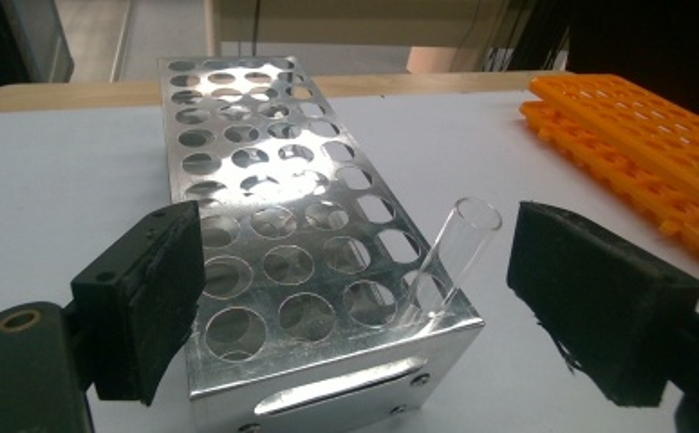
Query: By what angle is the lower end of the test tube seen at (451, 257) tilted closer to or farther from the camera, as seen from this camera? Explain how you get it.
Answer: Ends: lower (419, 311); upper (483, 201)
Axis, upper to lower (right, down, forward): (-0.20, 0.72, 0.66)
Result: 42° farther
